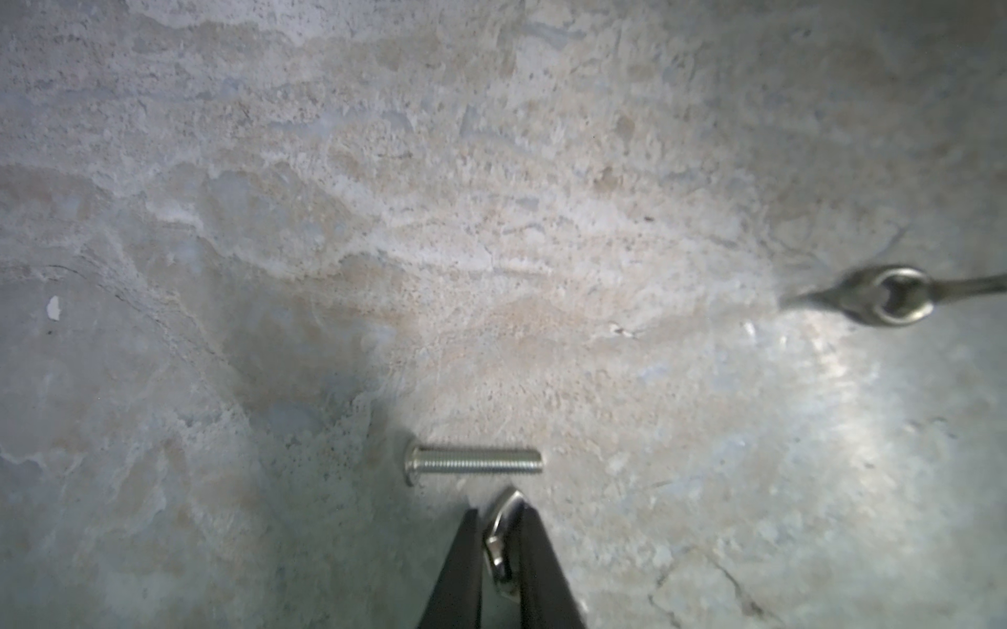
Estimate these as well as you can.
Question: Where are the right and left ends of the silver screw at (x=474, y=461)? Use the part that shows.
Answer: (x=543, y=462) and (x=404, y=460)

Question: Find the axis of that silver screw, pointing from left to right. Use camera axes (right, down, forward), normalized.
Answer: [0.98, -0.06, -0.18]

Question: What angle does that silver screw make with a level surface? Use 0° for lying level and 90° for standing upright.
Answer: 1°

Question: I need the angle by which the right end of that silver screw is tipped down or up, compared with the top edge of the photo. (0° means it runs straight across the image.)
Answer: down by 1°

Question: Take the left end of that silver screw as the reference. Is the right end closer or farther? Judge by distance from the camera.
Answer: closer

